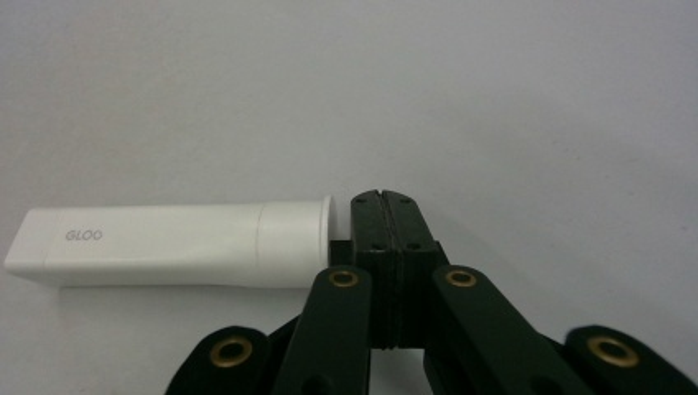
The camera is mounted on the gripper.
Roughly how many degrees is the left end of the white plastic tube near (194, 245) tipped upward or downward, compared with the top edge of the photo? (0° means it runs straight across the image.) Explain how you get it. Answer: Ends: left (6, 253); right (331, 240)
Result: 2° downward
